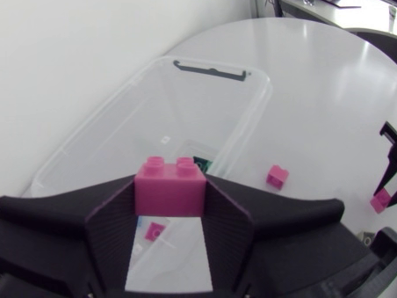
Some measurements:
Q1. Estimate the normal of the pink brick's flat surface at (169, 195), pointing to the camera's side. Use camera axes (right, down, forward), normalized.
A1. (0.12, 0.14, -0.98)

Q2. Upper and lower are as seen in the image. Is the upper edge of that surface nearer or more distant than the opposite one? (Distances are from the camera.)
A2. nearer

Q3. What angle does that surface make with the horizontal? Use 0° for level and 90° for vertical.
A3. 47°

